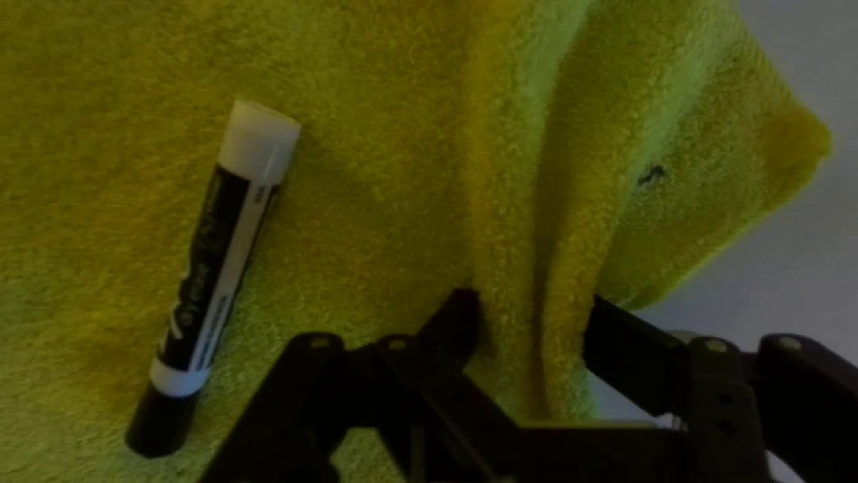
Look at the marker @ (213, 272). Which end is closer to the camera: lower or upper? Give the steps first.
Ends: upper (270, 110); lower (149, 457)
Axis, lower to upper (right, down, forward): x=0.41, y=-0.88, z=-0.25
Result: Upper
